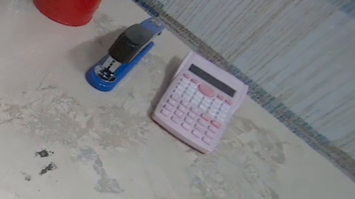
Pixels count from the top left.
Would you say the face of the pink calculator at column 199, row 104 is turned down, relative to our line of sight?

no

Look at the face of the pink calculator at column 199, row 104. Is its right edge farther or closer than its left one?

farther

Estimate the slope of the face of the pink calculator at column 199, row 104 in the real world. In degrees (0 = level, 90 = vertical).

3°

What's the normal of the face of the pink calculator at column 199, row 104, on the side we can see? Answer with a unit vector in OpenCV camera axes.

x=0.57, y=-0.63, z=-0.52

